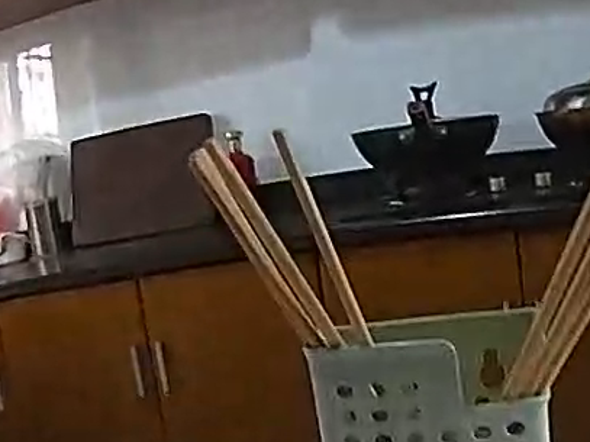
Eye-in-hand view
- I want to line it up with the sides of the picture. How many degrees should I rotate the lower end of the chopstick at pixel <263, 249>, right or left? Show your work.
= Ends: lower <330, 351>; upper <197, 148>
Result: Turn it left by 33 deg.
